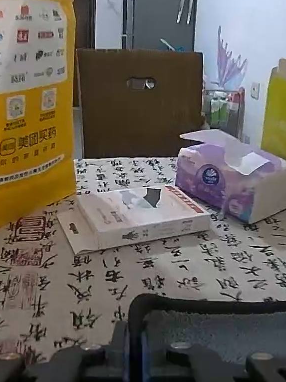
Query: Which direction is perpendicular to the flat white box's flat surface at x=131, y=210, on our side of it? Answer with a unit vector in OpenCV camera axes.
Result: [0.05, -0.91, -0.41]
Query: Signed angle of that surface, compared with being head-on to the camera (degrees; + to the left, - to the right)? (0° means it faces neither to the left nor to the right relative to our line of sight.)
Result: -4
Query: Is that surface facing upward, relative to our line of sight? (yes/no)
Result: yes
